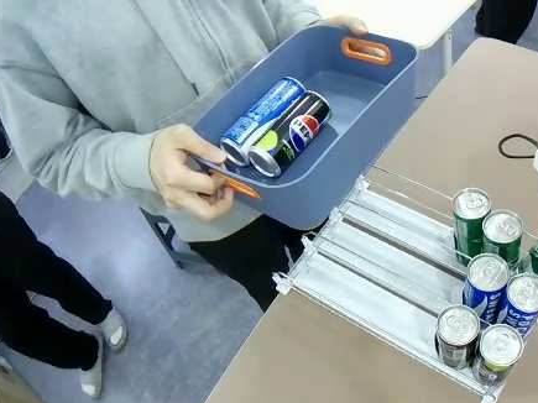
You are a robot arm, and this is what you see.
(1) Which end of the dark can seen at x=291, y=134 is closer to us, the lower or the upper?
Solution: the lower end
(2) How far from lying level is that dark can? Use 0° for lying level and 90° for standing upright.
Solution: 3 deg
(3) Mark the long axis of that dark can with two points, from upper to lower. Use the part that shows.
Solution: x=325, y=100 and x=258, y=170
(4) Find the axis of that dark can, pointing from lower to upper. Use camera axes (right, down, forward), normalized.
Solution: [0.60, -0.72, 0.36]
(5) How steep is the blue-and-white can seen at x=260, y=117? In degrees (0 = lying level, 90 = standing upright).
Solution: 1 deg
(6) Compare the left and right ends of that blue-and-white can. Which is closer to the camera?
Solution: the left end
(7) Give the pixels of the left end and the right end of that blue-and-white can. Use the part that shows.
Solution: x=224, y=154 and x=298, y=80
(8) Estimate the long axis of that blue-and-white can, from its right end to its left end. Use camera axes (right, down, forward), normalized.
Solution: [-0.61, 0.73, -0.32]
